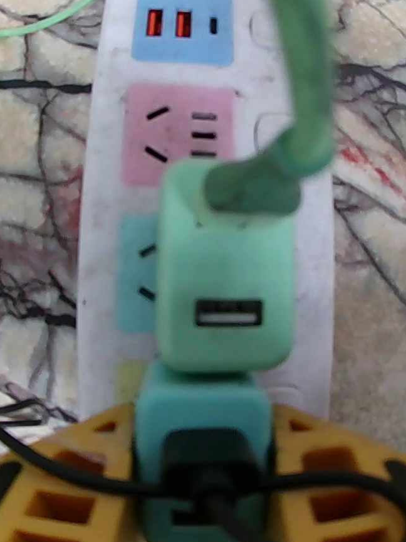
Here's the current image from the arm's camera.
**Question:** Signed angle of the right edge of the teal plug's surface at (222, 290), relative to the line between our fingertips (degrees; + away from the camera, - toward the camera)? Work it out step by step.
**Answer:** Normal (right, down, forward): [0.08, 0.00, -1.00]
Line between the fingertips: [1.00, 0.00, 0.05]
Result: 2

